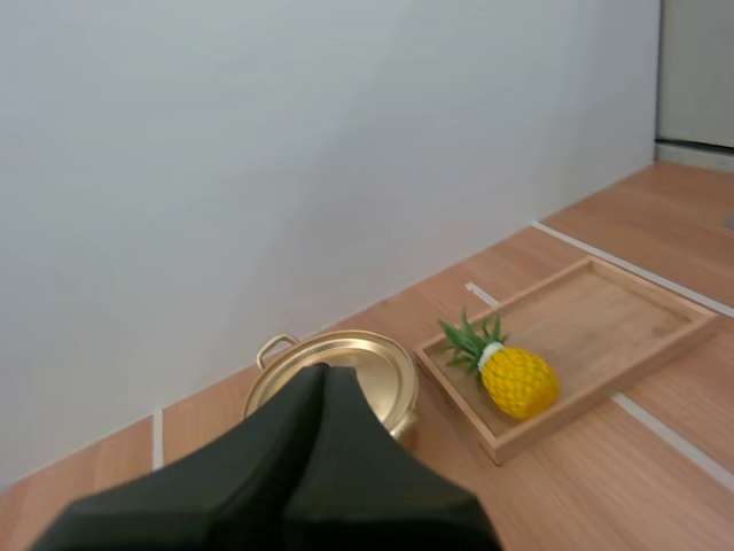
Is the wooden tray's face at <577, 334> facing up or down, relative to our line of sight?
Up.
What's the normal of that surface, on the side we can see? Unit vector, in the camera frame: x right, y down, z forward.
[-0.29, -0.80, -0.52]
